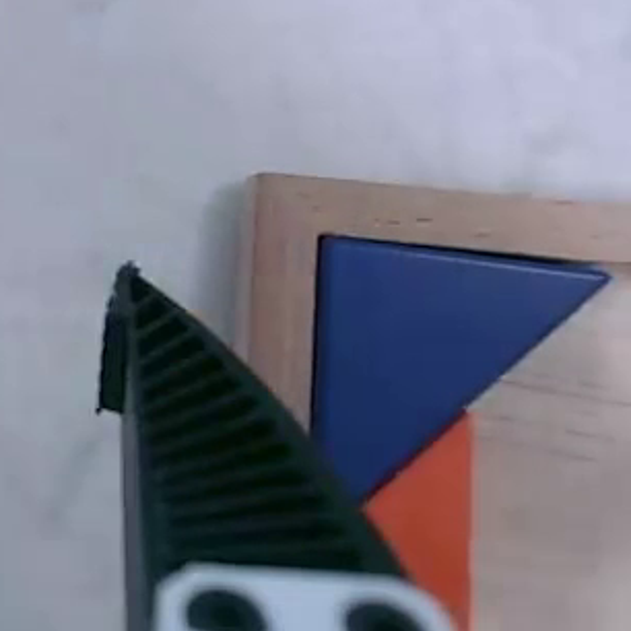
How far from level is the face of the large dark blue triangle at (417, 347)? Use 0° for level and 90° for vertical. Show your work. Normal (right, down, forward): [0.36, 0.04, -0.93]
Up: [0.36, 0.04, -0.93]
Result: 1 deg
